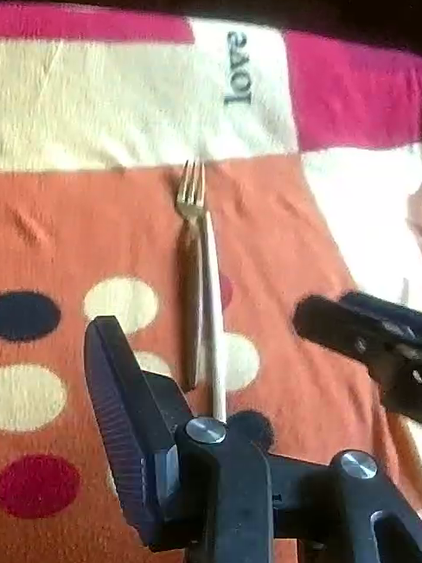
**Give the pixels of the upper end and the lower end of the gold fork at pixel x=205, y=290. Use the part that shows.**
x=188, y=160 and x=212, y=421

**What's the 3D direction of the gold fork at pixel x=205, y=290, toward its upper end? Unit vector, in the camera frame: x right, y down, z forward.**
x=-0.10, y=-0.85, z=0.52

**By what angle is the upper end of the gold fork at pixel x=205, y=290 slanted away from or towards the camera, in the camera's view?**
33° away from the camera

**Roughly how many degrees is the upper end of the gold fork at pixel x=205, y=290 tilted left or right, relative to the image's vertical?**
5° left

